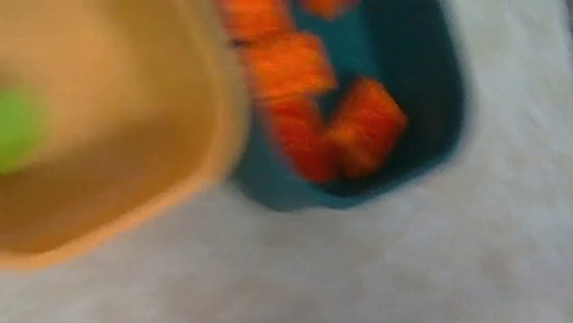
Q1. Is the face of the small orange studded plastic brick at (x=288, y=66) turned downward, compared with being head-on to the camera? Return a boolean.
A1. false

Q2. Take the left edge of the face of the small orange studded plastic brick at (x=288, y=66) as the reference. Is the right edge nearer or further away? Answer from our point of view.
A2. further away

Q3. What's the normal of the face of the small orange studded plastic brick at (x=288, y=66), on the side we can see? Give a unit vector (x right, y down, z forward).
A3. [0.54, -0.24, -0.81]

